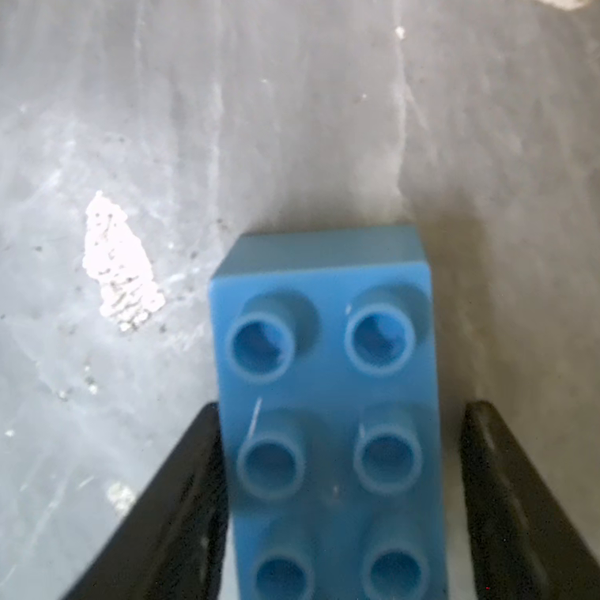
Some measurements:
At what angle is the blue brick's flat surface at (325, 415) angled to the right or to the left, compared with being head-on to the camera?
0°
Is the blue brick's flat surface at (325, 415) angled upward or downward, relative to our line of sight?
Downward
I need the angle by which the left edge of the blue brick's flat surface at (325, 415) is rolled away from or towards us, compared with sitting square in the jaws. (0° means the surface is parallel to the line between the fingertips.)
2° towards us
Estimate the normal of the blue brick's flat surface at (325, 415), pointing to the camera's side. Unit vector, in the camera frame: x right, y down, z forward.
(-0.04, 0.33, -0.94)
